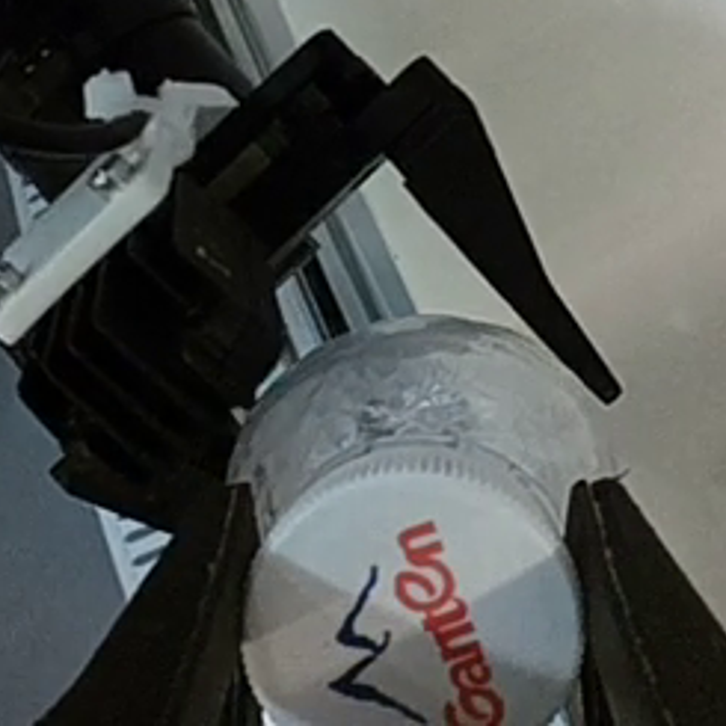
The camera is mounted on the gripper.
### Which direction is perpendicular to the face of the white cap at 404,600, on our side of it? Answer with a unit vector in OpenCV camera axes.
(-0.07, 0.08, -0.99)

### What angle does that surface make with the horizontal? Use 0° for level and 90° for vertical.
22 deg

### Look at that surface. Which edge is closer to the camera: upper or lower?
Upper

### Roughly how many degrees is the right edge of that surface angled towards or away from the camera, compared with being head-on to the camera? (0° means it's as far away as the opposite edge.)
Towards by 2 deg

